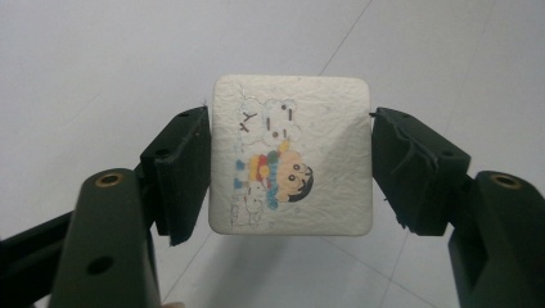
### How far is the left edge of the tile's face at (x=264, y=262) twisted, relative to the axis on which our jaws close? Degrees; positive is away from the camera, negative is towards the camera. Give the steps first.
Normal (right, down, forward): x=0.00, y=-0.44, z=-0.90
Line between the fingertips: x=1.00, y=0.00, z=0.00
Result: 0

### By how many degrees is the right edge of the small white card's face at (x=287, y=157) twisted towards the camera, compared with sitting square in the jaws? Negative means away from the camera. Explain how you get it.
Normal (right, down, forward): x=0.08, y=-0.12, z=-0.99
Line between the fingertips: x=1.00, y=0.00, z=0.00
Result: -5

